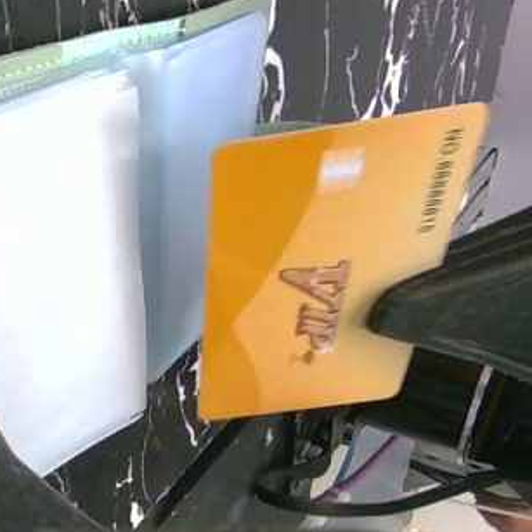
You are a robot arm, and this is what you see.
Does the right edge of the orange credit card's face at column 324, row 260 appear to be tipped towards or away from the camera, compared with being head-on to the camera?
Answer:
away from the camera
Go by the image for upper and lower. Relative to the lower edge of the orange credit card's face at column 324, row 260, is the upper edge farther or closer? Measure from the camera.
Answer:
closer
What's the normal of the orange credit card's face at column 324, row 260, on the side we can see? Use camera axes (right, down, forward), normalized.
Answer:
(0.28, 0.57, -0.77)
